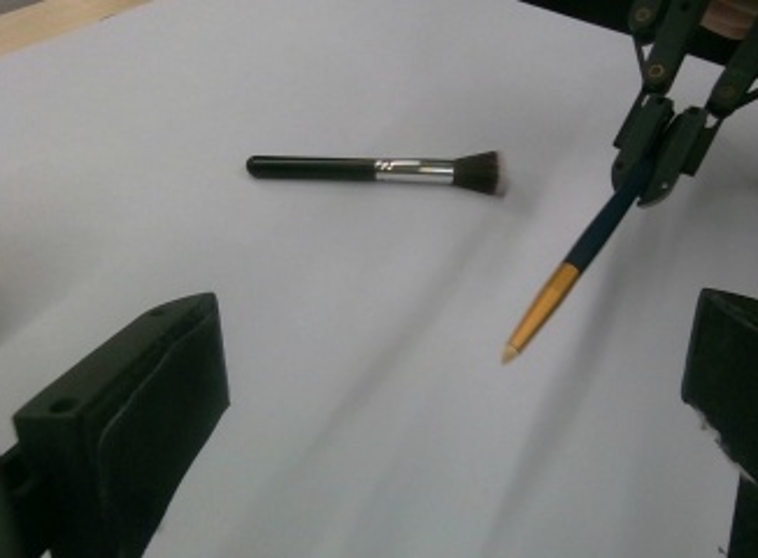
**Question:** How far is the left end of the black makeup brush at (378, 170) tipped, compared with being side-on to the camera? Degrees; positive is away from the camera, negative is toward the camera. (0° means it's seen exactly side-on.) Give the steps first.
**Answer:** Ends: left (247, 166); right (506, 174)
Axis, right to left (right, down, forward): x=-1.00, y=-0.01, z=-0.04
Result: -2

